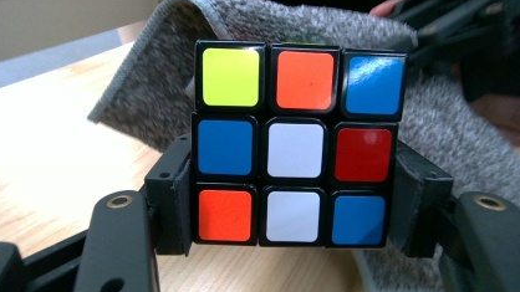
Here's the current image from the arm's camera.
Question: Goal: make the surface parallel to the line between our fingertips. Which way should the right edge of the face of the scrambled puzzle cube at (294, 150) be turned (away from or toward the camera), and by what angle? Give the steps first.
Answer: Normal (right, down, forward): (-0.01, 0.12, -0.99)
Line between the fingertips: (1.00, 0.00, 0.01)
Result: Turn it 1 deg away from the camera.

